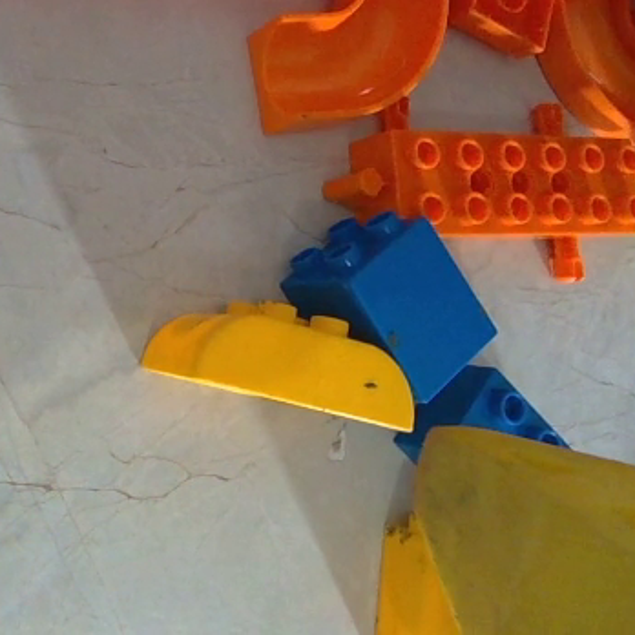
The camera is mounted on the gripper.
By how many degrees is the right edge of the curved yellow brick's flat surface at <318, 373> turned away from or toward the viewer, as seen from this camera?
Away by 36 degrees.
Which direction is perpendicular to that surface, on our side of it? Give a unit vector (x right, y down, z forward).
(0.59, 0.00, -0.81)
